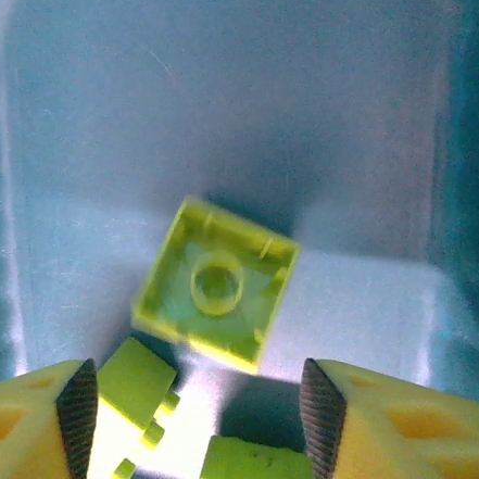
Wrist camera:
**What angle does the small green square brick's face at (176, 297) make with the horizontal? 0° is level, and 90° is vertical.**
17 deg

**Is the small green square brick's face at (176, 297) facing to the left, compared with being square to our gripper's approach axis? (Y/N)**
Y

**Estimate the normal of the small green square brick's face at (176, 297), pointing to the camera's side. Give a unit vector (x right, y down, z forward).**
x=-0.03, y=-0.09, z=-1.00

